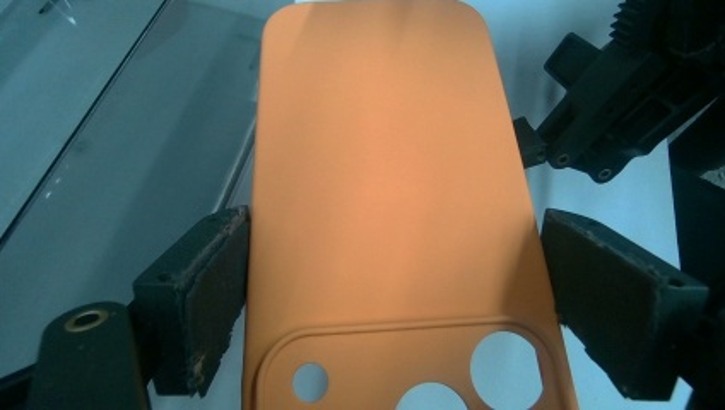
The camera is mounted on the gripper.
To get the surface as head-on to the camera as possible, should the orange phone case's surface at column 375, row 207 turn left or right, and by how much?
turn it left by 3°

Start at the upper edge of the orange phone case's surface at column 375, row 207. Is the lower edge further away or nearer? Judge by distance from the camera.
nearer

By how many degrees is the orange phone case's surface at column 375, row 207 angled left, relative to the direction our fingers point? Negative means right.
-2

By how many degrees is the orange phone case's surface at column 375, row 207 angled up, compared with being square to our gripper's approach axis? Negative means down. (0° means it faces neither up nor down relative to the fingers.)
40

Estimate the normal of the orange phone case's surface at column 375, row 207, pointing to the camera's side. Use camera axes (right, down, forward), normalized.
[0.02, -0.38, -0.92]

